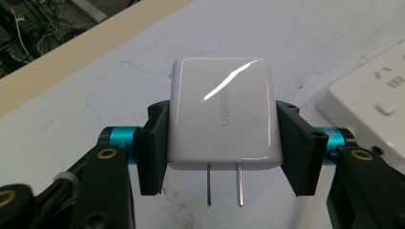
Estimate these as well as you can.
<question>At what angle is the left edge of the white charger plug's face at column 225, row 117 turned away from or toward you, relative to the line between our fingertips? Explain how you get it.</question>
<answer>Normal (right, down, forward): (-0.05, -0.36, -0.93)
Line between the fingertips: (1.00, 0.01, 0.00)
Result: away by 3 deg</answer>
